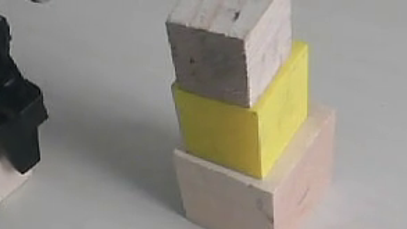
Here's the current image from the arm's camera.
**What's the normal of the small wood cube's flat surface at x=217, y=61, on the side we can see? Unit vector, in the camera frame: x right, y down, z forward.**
[-0.49, 0.66, -0.57]

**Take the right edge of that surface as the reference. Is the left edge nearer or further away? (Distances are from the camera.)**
further away

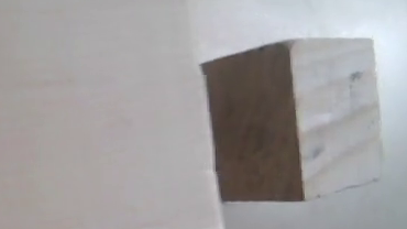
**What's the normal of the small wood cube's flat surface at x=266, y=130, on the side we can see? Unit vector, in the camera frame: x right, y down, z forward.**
[-0.64, -0.02, -0.77]

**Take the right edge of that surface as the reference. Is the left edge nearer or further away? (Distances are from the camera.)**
further away

